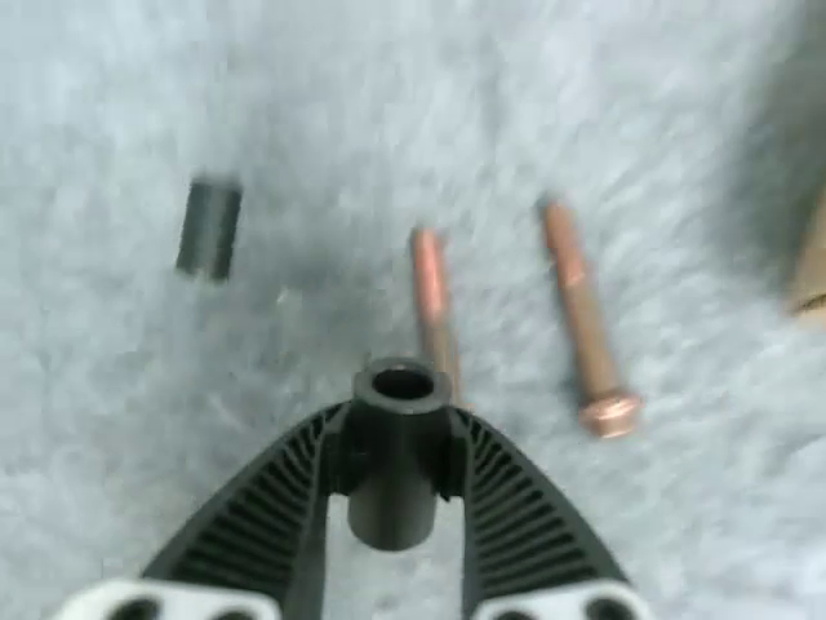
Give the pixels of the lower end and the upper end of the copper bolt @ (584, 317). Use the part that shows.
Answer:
(617, 435) and (553, 202)
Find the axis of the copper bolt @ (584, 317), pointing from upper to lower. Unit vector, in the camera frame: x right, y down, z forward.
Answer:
(0.17, 0.94, -0.31)
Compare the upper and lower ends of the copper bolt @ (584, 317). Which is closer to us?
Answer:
Lower.
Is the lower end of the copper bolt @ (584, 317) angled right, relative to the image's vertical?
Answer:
Yes.
